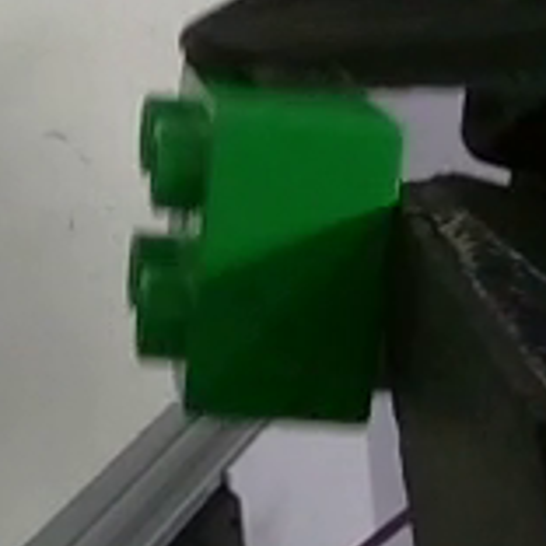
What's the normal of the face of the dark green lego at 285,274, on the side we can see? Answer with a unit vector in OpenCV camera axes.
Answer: x=0.12, y=0.29, z=-0.95
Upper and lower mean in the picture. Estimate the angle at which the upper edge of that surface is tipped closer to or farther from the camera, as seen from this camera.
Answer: Closer to the camera by 17 deg.
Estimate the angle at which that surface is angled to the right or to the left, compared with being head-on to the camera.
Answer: To the right by 8 deg.
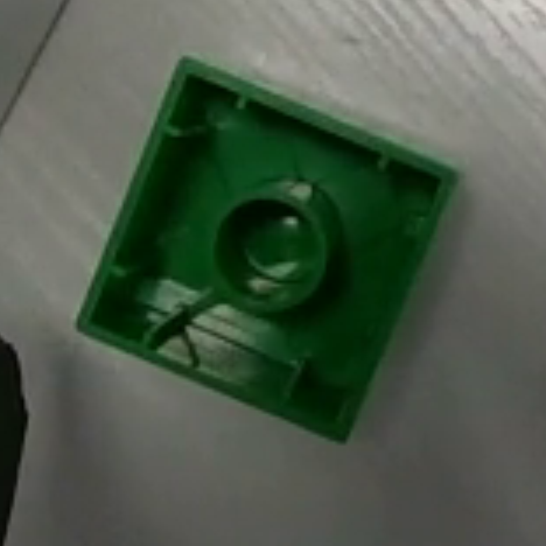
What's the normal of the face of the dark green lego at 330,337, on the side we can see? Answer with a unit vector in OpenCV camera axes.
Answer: x=-0.15, y=0.14, z=-0.98
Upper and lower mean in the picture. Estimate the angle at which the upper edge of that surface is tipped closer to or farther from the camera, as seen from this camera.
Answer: Closer to the camera by 11 deg.
